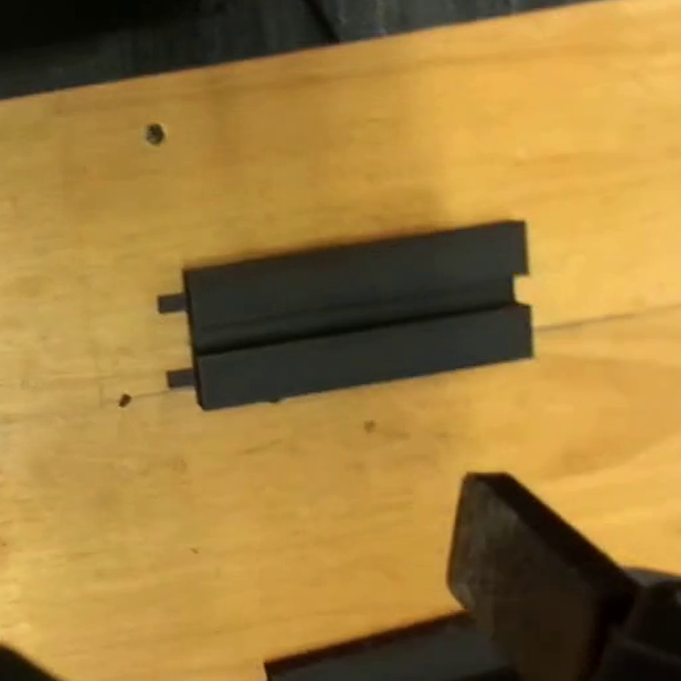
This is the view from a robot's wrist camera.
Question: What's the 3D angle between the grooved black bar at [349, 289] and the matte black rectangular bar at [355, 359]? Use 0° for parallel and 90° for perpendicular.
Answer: 1 degree.

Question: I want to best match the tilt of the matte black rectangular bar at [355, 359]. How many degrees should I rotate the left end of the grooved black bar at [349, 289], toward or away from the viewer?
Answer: Turn it 1 degree toward the viewer.

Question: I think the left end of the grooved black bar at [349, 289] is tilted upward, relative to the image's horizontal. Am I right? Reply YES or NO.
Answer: NO

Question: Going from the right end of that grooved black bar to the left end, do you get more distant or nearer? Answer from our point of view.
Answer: Nearer.

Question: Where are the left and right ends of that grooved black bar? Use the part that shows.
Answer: [188, 318] and [529, 256]

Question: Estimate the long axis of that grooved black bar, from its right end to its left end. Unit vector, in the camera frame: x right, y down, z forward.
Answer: (-0.94, 0.17, -0.29)

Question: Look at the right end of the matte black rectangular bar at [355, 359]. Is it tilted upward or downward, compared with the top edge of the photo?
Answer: Upward.

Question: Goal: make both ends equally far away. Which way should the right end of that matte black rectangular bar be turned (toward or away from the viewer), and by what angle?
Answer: Turn it 19 degrees toward the viewer.

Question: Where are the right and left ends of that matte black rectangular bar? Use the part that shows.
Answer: [533, 329] and [196, 387]

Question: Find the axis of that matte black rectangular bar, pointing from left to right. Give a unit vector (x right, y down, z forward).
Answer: (0.94, -0.17, 0.30)

